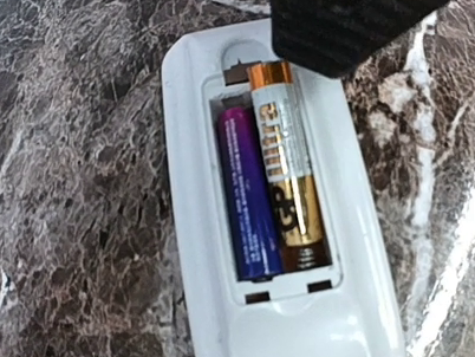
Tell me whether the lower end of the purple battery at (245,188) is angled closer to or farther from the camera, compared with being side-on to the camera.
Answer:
Closer.
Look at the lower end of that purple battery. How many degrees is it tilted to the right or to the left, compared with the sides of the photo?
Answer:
9° right.
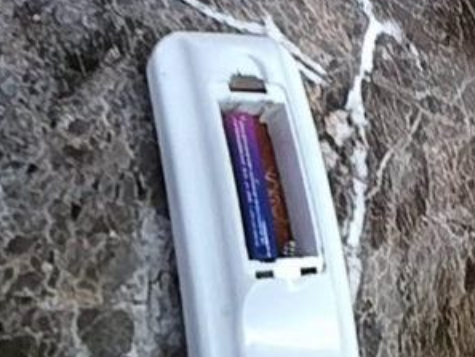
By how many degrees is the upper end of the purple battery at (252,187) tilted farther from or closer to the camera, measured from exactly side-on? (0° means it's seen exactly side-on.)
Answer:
19° farther.
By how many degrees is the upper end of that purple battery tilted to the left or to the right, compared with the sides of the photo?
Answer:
11° left.
